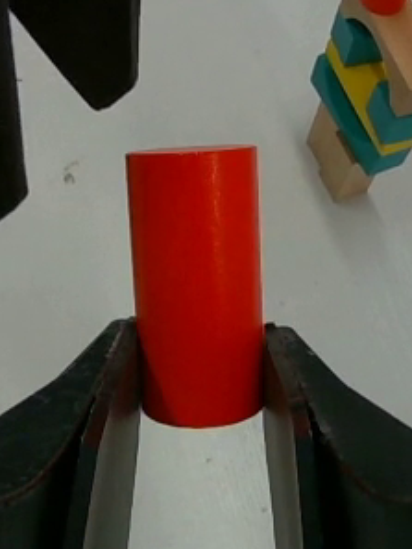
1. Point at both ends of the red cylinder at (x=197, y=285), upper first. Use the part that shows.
(x=190, y=149) and (x=204, y=425)
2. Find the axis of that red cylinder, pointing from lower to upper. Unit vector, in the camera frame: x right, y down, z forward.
(-0.05, -0.98, -0.17)
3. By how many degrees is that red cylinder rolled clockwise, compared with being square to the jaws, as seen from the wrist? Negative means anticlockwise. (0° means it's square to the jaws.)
-3
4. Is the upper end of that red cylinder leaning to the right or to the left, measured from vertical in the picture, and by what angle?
To the left by 3 deg.
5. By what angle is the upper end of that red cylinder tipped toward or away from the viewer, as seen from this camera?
Toward the viewer by 11 deg.
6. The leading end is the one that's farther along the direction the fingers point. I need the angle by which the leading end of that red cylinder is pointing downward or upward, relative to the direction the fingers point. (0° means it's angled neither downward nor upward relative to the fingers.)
Upward by 48 deg.
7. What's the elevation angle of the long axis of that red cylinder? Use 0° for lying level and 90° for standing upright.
31 deg.
